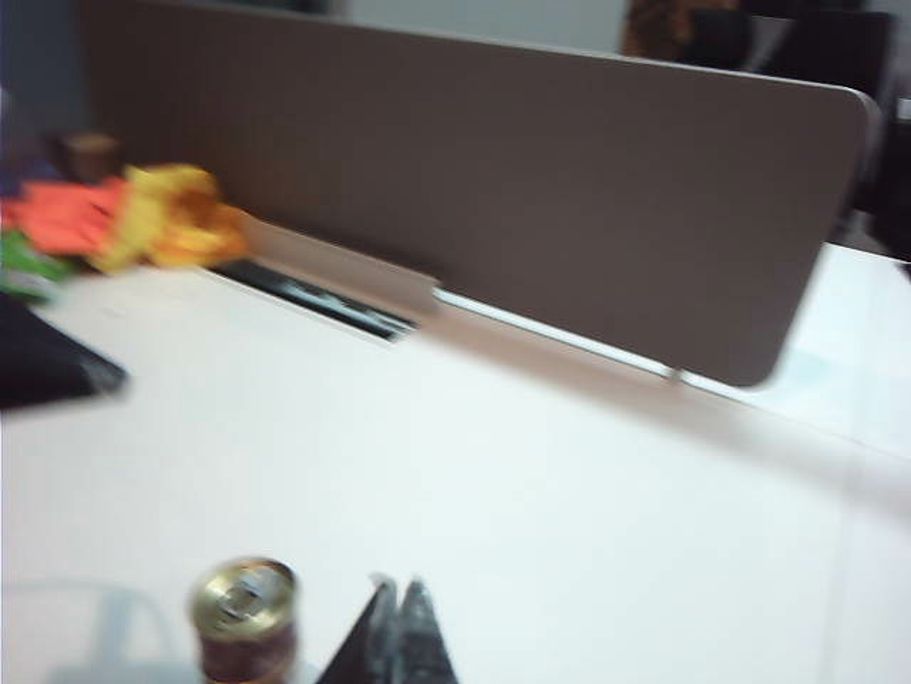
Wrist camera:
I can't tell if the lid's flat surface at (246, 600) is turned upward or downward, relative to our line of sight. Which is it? upward
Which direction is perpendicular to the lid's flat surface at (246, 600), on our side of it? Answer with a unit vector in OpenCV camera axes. (0.13, -0.87, -0.48)
